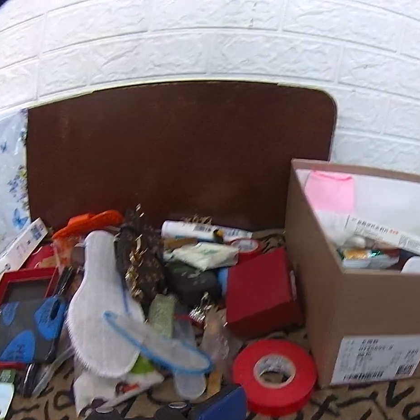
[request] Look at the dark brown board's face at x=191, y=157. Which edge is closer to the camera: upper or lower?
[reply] upper
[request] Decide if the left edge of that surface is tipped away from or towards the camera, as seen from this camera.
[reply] away
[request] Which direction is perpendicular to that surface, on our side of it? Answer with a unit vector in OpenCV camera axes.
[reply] [-0.08, 0.33, -0.94]
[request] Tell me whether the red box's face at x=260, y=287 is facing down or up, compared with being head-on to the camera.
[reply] up
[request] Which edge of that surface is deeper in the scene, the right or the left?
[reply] left
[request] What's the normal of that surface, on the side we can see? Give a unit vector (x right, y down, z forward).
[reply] [-0.52, -0.75, -0.41]
